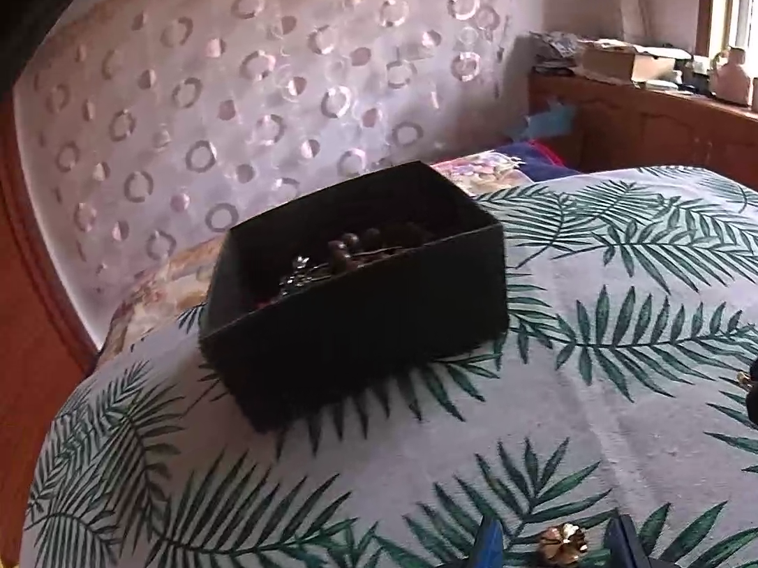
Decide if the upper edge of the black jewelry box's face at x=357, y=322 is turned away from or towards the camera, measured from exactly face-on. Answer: Towards the camera
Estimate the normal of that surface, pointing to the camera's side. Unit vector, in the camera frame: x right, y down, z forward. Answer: x=0.22, y=0.46, z=-0.86
